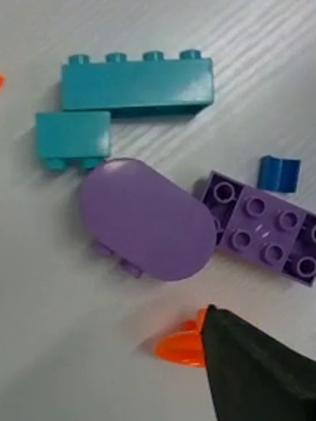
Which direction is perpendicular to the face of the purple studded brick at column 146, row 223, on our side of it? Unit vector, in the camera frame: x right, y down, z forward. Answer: x=0.14, y=-0.01, z=-0.99
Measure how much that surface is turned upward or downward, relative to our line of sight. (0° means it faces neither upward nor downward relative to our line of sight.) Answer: 1° down
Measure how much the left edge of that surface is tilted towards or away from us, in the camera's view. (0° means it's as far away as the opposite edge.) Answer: 7° towards
